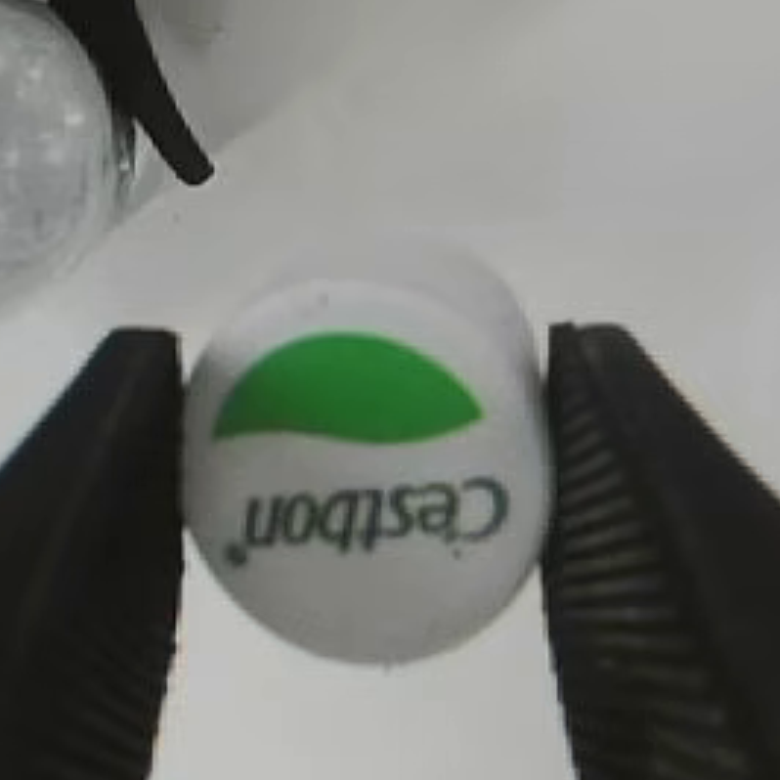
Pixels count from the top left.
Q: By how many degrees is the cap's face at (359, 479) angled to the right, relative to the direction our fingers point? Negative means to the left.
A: -13
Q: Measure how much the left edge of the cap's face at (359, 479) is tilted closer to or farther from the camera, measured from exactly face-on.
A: Farther by 13 degrees
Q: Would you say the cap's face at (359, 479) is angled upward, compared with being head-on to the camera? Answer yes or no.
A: No
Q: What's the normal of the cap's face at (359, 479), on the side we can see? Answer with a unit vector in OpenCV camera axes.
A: x=-0.19, y=0.32, z=-0.93
